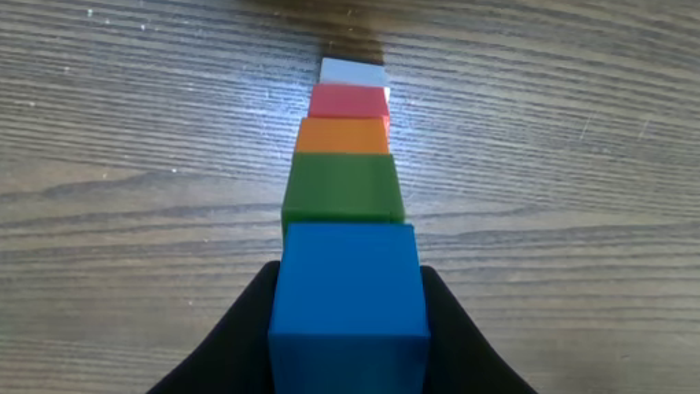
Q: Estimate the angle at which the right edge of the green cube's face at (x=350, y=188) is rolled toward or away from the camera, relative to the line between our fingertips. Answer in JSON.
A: {"direction": "toward", "degrees": 3}
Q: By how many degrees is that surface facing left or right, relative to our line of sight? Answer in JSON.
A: {"direction": "left", "degrees": 2}
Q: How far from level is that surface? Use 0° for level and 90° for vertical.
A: 83°.
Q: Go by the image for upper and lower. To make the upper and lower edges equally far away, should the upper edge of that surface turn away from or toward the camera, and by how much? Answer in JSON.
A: {"turn": "toward", "degrees": 51}
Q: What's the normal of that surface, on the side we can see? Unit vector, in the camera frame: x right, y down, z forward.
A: [-0.03, -0.77, -0.64]
